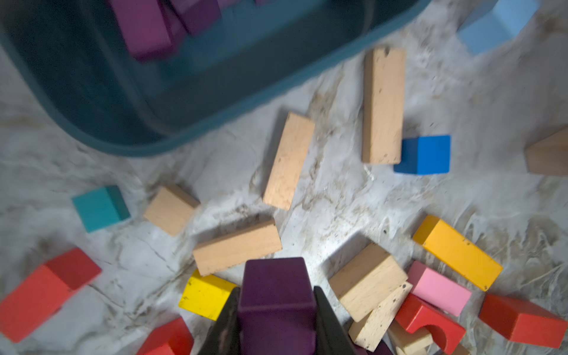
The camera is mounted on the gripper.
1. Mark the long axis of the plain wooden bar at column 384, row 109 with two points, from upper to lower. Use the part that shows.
column 387, row 45 and column 382, row 164
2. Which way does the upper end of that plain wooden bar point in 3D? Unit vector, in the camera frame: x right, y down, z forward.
(-0.02, -0.99, -0.11)
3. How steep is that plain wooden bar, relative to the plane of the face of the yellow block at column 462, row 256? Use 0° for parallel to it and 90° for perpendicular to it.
2°
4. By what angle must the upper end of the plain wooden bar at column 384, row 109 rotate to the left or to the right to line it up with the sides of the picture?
turn it 2° left
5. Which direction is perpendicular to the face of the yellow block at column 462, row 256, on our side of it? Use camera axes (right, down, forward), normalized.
(0.11, 0.13, -0.98)
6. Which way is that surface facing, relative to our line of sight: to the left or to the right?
right
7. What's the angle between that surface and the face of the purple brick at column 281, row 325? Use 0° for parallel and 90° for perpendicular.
6°
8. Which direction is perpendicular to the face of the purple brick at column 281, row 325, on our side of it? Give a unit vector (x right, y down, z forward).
(0.11, 0.23, -0.97)
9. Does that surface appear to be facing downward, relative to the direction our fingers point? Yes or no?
no
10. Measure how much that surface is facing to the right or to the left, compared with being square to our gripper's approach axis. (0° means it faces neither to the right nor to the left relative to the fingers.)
6° right
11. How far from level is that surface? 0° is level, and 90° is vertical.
7°
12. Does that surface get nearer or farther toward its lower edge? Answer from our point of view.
farther
